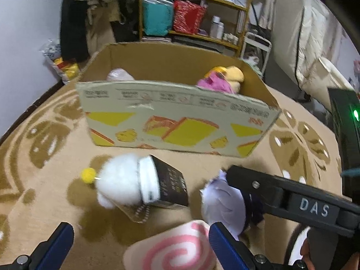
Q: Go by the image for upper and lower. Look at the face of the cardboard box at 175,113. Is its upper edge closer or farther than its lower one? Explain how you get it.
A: Normal (right, down, forward): (0.06, 0.76, -0.64)
Result: closer
